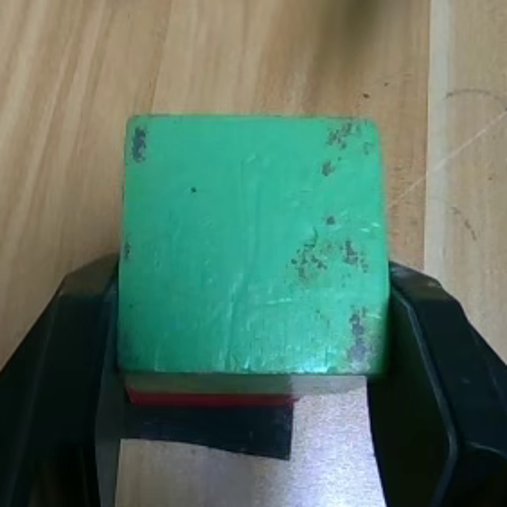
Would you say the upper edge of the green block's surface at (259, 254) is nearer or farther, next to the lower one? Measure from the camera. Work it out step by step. Normal (right, down, forward): [0.09, -0.25, -0.96]
Result: Farther
